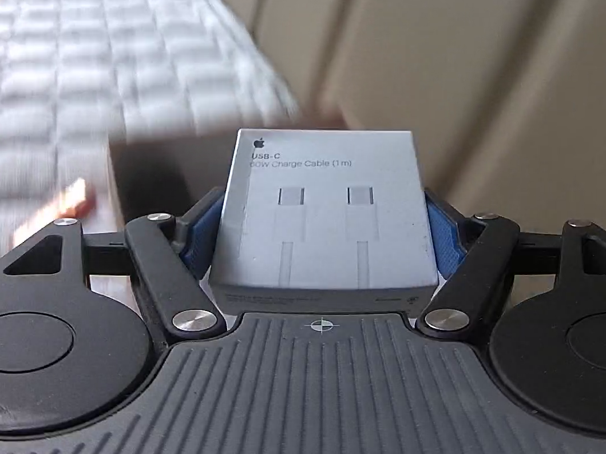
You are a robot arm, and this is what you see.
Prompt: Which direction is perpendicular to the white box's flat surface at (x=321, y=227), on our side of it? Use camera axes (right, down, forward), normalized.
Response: (-0.05, -0.54, -0.84)

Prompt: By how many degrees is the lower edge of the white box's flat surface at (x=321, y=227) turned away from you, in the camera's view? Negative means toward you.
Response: -33

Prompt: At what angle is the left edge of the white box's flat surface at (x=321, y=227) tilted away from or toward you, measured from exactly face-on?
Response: away by 1°

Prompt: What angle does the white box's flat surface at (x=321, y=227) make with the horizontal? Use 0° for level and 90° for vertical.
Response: 16°

